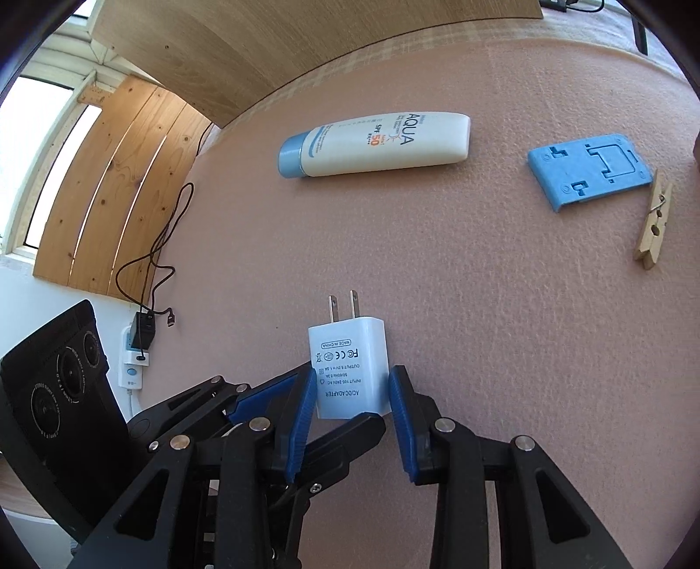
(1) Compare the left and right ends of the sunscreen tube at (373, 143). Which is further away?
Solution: Left
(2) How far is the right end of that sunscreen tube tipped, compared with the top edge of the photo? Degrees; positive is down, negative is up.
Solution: -7
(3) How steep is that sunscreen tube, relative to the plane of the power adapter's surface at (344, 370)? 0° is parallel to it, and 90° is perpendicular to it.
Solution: 0 degrees
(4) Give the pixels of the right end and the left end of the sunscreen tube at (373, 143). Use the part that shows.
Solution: (472, 137) and (276, 162)
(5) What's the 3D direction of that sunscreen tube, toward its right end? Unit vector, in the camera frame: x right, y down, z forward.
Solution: [0.83, 0.13, -0.54]
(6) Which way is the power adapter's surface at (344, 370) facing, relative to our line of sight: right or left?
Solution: Left
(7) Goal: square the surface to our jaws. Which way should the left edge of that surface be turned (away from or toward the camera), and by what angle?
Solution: Turn it toward the camera by 30 degrees
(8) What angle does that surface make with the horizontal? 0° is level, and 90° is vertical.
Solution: 4 degrees
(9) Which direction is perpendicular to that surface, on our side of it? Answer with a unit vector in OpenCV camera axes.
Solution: [-0.51, -0.20, -0.84]
